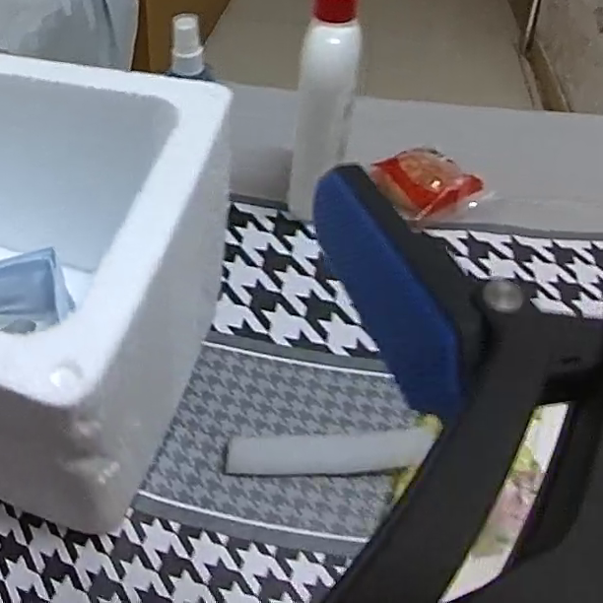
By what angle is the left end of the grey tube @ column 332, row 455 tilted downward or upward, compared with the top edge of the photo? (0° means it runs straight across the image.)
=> 4 degrees down
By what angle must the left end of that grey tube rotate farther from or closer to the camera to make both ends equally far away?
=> Turn it 8 degrees farther from the camera
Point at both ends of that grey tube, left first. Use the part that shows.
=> column 225, row 457 and column 438, row 442
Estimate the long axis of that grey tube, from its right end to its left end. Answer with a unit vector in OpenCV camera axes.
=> x=-1.00, y=0.00, z=-0.07
